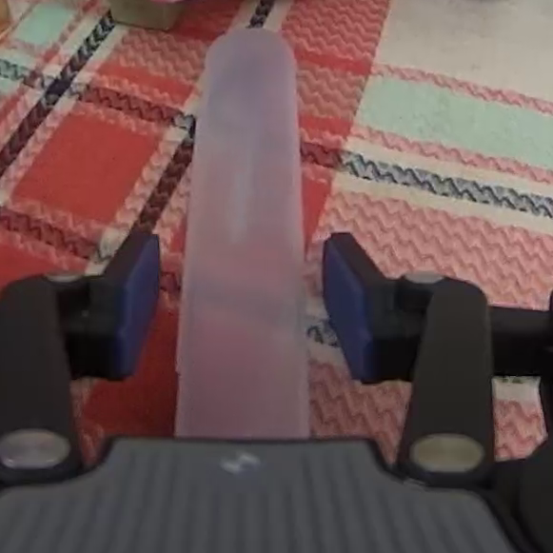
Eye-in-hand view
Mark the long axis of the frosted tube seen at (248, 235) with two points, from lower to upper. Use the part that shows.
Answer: (240, 440) and (255, 27)
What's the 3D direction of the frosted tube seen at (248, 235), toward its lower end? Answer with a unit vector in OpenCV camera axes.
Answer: (0.00, 0.82, -0.57)
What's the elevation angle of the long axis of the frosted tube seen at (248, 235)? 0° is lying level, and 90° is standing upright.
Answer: 4°
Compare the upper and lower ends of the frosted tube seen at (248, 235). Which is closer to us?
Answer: The lower end
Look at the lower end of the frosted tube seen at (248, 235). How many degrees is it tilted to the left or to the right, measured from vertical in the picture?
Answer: 2° to the left
